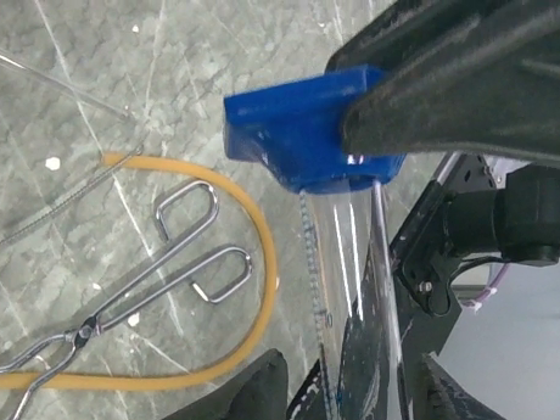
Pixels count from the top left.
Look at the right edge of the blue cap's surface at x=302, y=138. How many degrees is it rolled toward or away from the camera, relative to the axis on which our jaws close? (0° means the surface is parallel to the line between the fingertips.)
5° toward
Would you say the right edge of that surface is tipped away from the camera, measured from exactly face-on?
nope
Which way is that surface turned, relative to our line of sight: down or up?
down
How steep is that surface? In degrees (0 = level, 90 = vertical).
65°
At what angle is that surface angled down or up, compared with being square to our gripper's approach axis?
8° up
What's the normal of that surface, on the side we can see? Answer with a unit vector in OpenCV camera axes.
x=-0.23, y=0.55, z=-0.80
